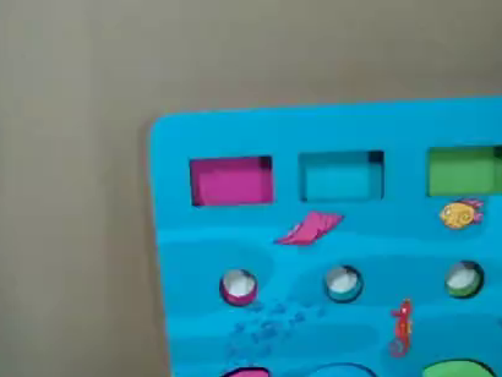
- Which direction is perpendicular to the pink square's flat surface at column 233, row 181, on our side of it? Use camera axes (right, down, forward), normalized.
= [-0.08, 0.01, -1.00]
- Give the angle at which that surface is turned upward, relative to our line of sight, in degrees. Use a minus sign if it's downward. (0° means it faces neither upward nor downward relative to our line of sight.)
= 0
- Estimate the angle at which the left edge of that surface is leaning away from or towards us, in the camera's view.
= Away by 7 deg
